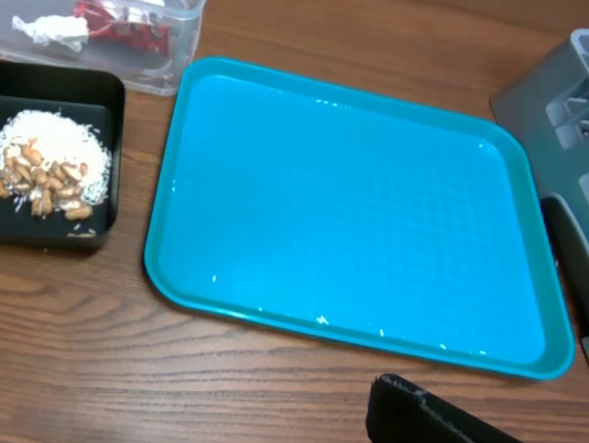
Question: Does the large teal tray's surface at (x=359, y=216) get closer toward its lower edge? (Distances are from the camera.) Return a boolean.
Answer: True

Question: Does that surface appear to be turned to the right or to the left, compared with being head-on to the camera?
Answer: Right

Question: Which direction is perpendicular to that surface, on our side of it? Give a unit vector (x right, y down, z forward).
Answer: (0.38, -0.45, -0.81)

